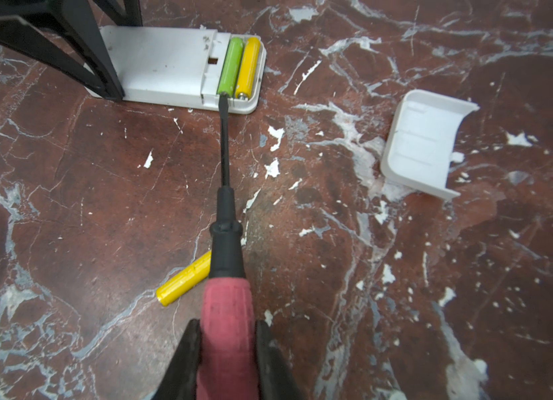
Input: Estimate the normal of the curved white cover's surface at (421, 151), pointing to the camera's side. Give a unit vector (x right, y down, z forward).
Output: (0.20, -0.27, -0.94)
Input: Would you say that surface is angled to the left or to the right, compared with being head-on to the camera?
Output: Right.
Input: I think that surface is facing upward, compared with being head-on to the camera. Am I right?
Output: Yes.
